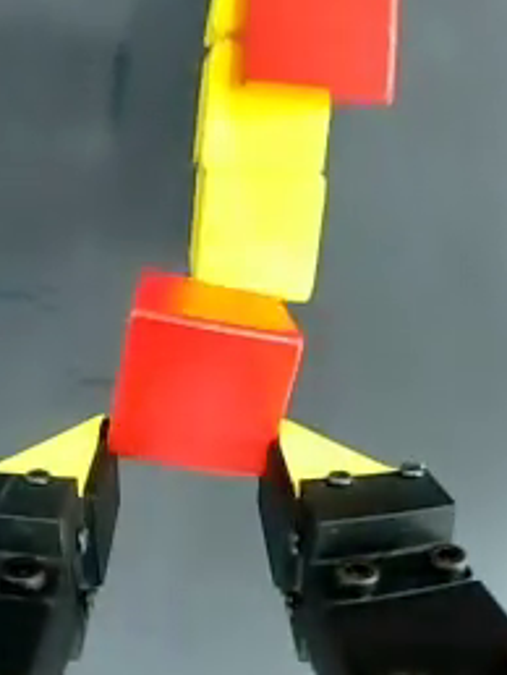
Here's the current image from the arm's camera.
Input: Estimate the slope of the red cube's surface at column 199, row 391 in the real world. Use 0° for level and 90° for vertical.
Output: 6 degrees
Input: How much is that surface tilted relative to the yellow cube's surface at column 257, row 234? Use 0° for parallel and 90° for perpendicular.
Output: 4 degrees
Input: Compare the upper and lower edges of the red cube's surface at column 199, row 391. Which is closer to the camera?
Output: The upper edge
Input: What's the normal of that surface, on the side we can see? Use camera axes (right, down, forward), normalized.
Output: [0.10, 0.36, -0.93]
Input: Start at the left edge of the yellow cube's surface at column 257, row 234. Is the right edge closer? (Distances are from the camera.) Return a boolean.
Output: False
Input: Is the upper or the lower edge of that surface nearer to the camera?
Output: The upper edge
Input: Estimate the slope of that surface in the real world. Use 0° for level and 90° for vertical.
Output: 2 degrees
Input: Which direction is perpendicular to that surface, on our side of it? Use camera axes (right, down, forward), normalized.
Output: [0.18, 0.37, -0.91]
